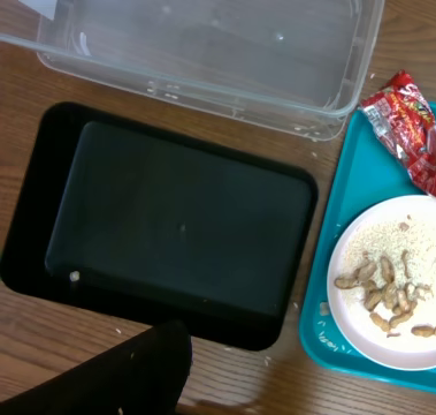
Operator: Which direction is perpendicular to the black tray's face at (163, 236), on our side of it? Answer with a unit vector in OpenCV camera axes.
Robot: x=-0.31, y=0.01, z=-0.95
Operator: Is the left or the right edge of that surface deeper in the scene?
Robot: The left edge
